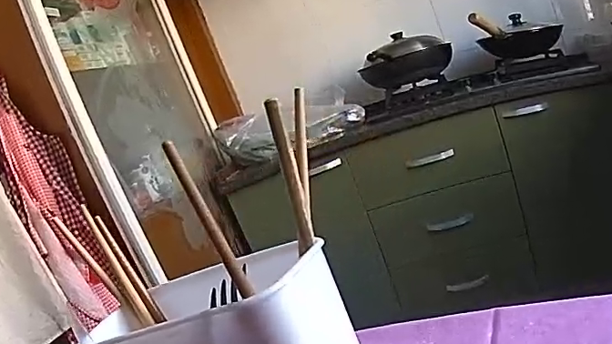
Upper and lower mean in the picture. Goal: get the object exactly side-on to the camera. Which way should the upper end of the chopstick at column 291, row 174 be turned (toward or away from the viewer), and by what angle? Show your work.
Ends: upper column 271, row 97; lower column 311, row 251
Axis, lower to upper (right, down, forward): (-0.25, -0.97, -0.02)
Result: turn it 1° away from the viewer
